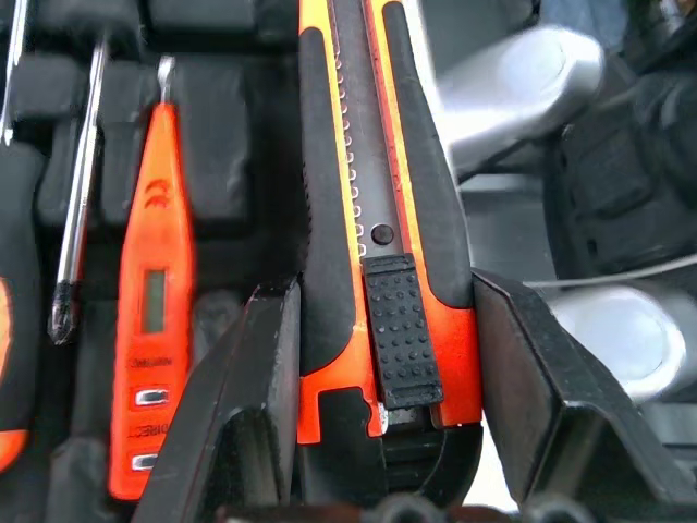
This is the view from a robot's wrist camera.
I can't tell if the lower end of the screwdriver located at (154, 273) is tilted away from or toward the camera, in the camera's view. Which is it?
Toward.
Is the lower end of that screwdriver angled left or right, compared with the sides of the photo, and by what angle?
Left by 4 degrees.
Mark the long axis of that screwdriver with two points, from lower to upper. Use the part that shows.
(139, 499) and (172, 57)
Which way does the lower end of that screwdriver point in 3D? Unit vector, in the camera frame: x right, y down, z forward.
x=0.08, y=0.93, z=-0.35
